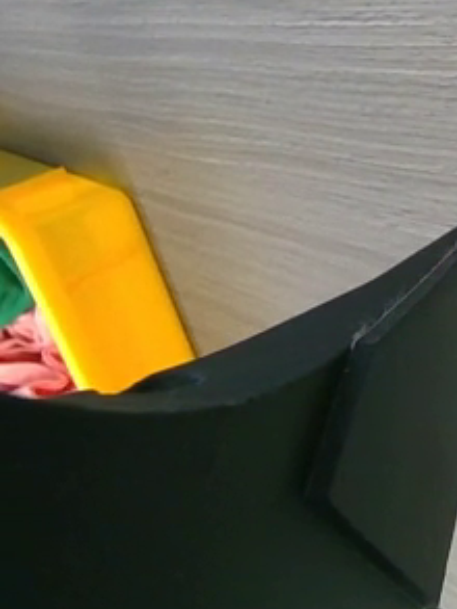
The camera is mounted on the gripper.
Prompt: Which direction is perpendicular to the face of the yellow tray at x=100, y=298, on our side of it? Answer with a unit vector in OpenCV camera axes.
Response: [0.57, 0.16, -0.81]

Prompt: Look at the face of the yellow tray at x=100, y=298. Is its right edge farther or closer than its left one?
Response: Farther.

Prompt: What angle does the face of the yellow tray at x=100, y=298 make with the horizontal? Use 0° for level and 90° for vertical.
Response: 83°.

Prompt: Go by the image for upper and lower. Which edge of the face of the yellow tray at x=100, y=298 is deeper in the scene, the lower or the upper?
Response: The lower edge.

